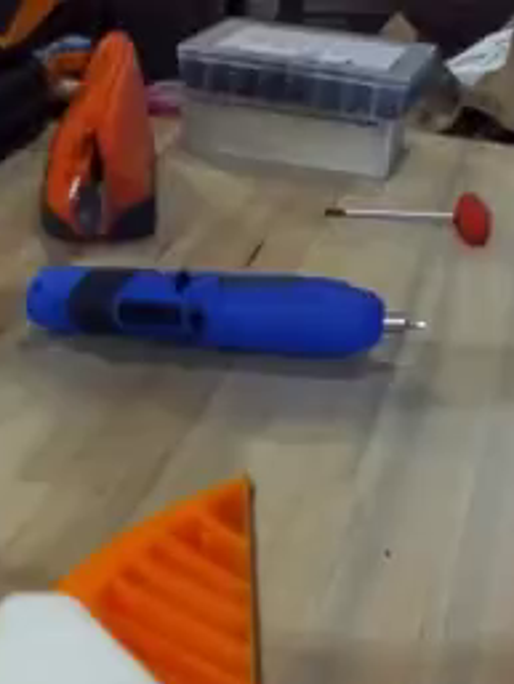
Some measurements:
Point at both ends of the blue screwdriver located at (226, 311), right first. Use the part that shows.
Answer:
(422, 323) and (27, 299)
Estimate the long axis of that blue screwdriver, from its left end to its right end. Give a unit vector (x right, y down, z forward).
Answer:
x=0.99, y=0.06, z=-0.09
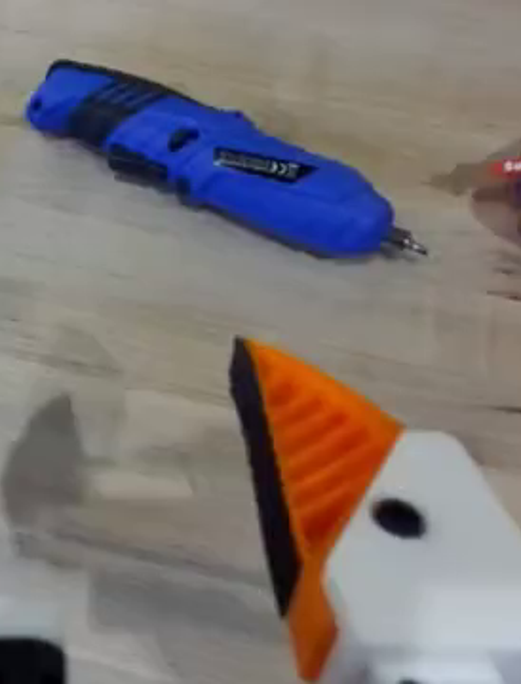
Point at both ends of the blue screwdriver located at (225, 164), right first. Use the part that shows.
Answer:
(425, 255) and (38, 78)
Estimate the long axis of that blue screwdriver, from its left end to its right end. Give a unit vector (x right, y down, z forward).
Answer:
x=0.88, y=0.47, z=0.05
